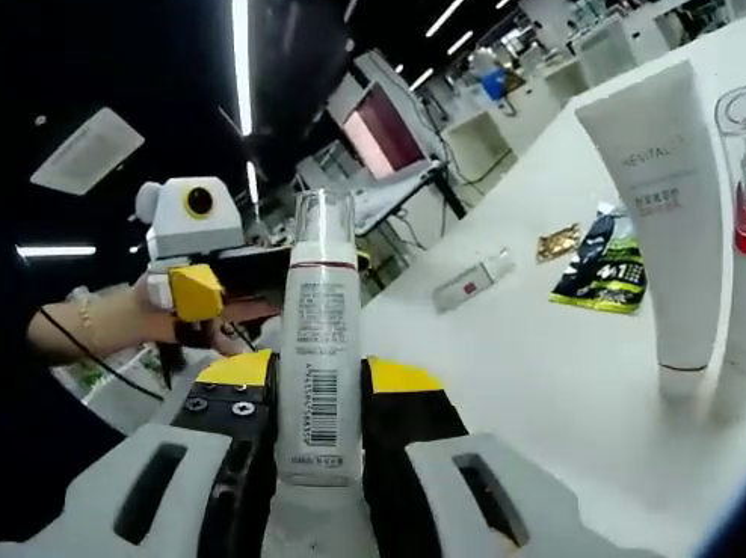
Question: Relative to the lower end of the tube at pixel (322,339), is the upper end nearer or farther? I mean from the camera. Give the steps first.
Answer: Ends: upper (323,190); lower (321,484)
Axis, lower to upper (right, down, forward): x=-0.08, y=-0.90, z=0.44
Result: farther

